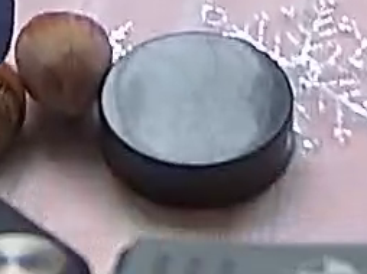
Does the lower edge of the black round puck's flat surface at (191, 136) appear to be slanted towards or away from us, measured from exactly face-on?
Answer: towards
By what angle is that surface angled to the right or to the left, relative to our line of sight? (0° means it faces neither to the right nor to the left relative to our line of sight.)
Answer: 2° left
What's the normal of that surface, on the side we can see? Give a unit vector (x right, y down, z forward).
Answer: (-0.03, -0.68, -0.73)
